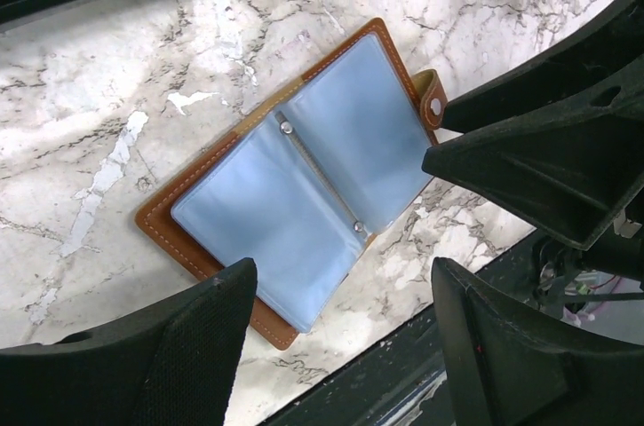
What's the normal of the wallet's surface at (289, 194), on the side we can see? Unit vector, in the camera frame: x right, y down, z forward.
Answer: [0.54, 0.15, -0.83]
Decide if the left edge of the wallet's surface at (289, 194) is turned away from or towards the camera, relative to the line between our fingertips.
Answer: towards the camera
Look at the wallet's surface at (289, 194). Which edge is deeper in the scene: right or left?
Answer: the right edge
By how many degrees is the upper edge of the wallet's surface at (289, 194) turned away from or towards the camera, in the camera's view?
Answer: towards the camera by 7°
